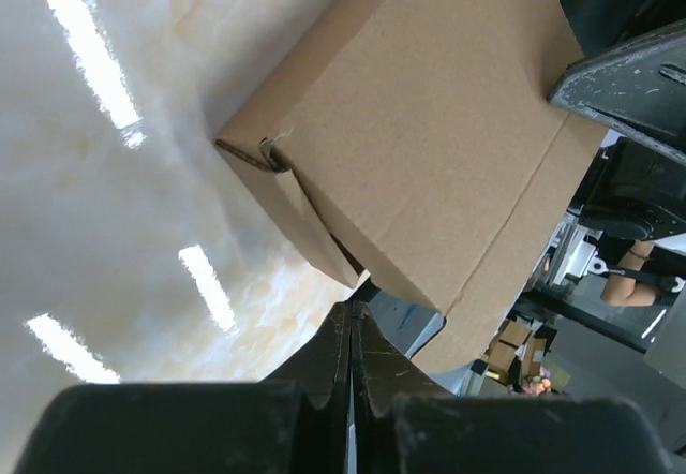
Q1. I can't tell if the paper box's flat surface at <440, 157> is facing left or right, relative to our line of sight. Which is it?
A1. right

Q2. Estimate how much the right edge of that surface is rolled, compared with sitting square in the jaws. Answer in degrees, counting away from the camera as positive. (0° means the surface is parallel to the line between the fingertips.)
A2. 33

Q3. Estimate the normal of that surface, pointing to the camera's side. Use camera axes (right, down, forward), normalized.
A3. (0.51, 0.07, -0.86)

